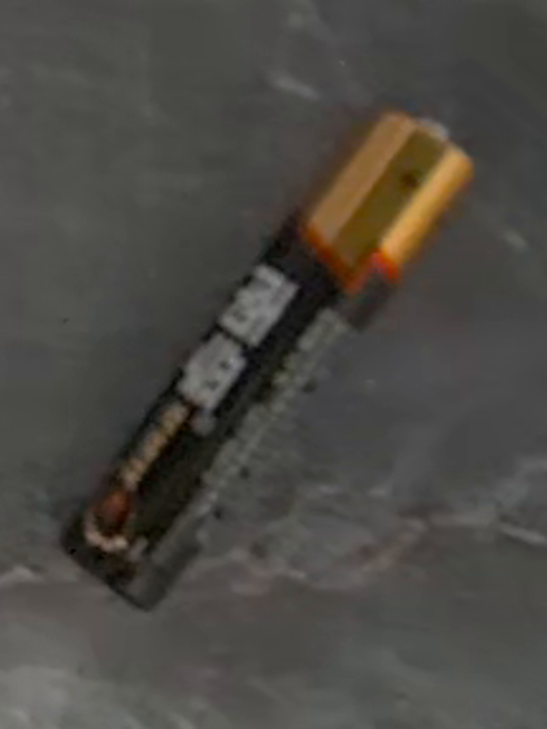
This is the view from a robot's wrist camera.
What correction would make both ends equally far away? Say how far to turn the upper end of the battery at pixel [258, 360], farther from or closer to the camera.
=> turn it closer to the camera by 4 degrees
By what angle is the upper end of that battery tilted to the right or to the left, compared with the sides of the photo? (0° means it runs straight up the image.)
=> right by 38 degrees
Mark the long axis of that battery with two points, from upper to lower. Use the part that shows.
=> [438, 125] and [92, 575]
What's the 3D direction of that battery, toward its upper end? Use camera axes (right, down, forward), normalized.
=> x=0.60, y=-0.80, z=0.07
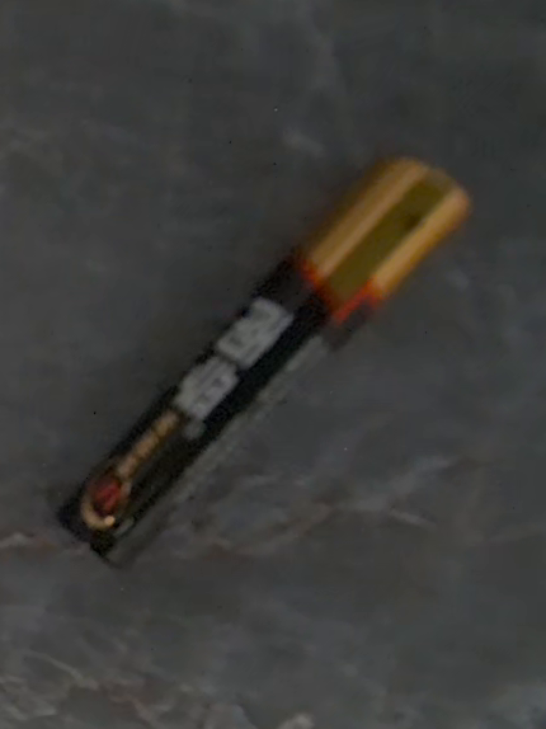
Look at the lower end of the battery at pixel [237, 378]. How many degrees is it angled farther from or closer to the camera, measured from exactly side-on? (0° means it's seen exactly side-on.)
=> closer by 10 degrees
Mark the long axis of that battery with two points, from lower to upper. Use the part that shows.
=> [78, 537] and [442, 173]
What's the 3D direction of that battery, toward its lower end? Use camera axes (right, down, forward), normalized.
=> x=-0.66, y=0.72, z=-0.19
